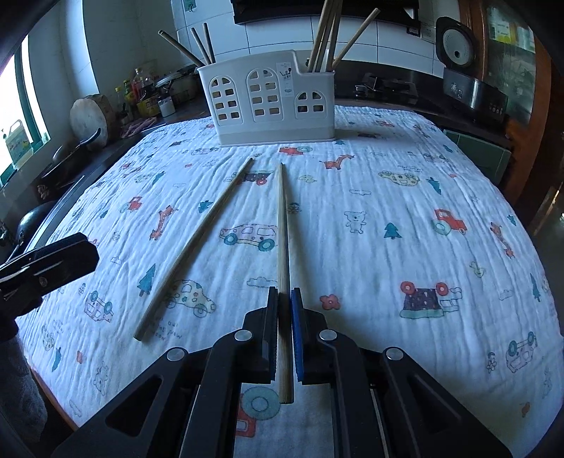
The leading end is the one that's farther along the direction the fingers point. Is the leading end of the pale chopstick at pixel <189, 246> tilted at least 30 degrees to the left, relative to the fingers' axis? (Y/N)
N

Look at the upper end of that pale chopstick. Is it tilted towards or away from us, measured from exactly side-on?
Away from us.

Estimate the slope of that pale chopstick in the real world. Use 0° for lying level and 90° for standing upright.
0 degrees.

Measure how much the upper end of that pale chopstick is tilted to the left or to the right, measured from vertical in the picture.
33 degrees to the right.

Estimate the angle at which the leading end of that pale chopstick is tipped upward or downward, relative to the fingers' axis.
36 degrees upward.

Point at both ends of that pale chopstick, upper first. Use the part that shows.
<253, 159> and <136, 339>

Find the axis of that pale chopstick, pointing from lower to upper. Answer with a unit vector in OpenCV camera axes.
[0.30, -0.71, 0.64]

